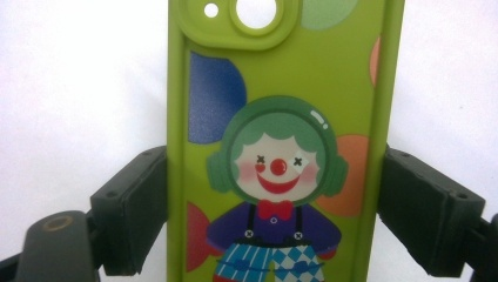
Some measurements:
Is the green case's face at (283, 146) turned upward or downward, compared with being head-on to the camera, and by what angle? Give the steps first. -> Normal (right, down, forward): [0.01, 0.16, -0.99]
Result: downward by 10 deg
